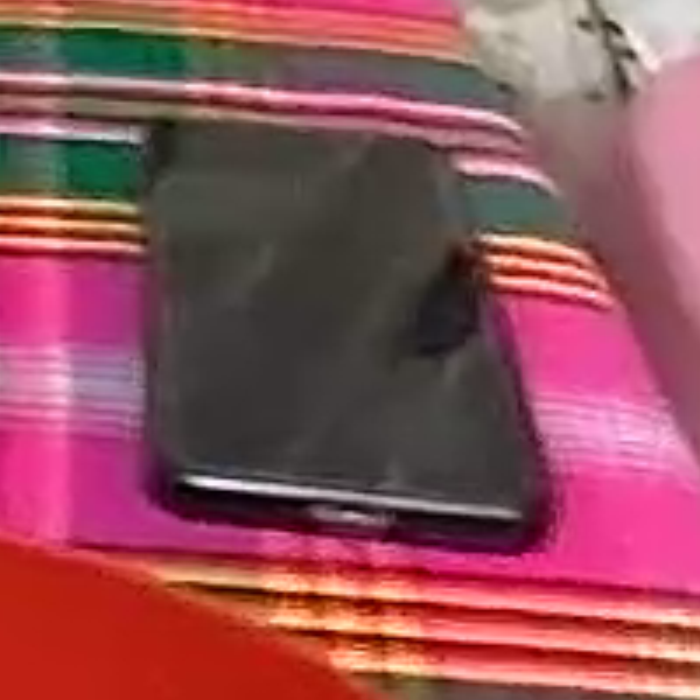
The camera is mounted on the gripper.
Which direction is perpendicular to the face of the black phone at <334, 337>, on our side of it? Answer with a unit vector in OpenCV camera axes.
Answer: x=0.13, y=-0.87, z=-0.48
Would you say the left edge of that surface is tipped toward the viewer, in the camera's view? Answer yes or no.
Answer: Yes
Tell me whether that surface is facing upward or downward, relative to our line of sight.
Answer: Up
